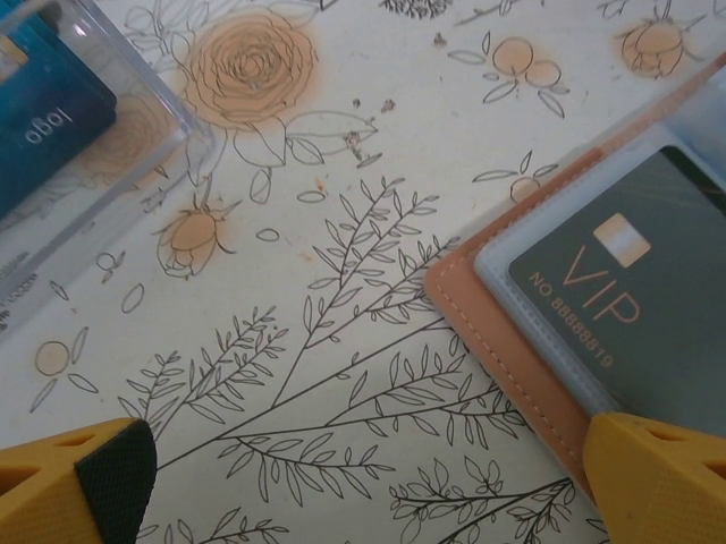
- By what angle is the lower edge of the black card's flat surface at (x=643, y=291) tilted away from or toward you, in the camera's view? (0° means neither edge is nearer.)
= 13° toward
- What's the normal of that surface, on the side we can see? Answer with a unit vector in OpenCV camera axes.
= (-0.08, -0.24, -0.97)
